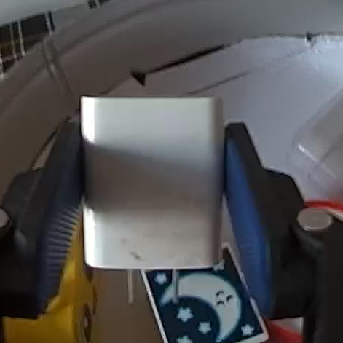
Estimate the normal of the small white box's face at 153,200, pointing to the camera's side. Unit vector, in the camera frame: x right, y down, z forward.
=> [0.02, 0.33, -0.94]
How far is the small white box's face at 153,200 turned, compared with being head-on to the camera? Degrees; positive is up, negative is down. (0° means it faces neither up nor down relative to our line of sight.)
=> -23
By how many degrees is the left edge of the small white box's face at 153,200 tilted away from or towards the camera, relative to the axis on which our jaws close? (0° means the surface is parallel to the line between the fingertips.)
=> Away by 2 degrees.
